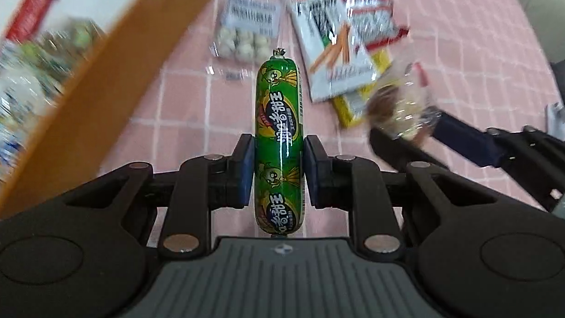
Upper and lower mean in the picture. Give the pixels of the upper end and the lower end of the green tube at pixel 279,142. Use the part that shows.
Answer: 276,48 and 281,234
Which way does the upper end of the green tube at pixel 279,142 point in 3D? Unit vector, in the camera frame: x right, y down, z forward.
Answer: [-0.03, -1.00, 0.08]
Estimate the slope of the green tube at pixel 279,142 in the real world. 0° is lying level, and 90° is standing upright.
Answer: 11°
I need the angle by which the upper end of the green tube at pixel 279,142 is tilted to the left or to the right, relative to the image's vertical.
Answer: to the left by 1°
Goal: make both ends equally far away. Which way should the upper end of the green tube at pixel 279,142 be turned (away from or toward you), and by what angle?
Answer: turn it toward me by 8°
